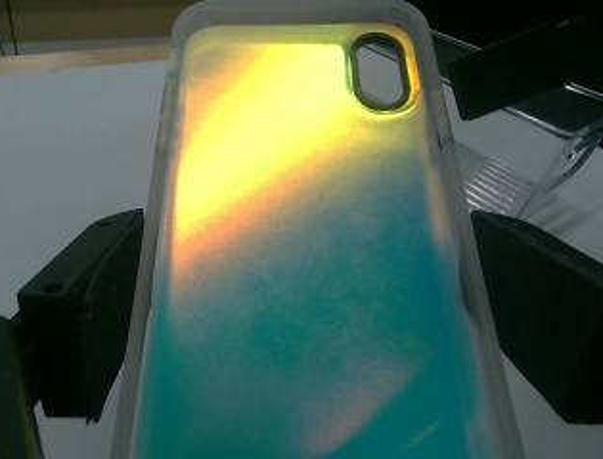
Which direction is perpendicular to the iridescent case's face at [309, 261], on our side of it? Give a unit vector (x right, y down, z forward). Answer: (0.06, -0.32, -0.94)
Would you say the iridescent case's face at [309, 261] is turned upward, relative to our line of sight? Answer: yep
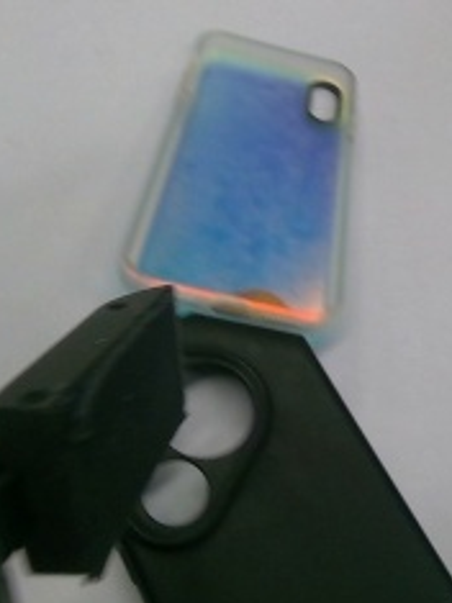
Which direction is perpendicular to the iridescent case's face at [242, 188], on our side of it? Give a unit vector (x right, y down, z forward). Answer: (0.09, -0.48, -0.87)
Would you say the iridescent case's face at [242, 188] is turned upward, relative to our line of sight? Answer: yep
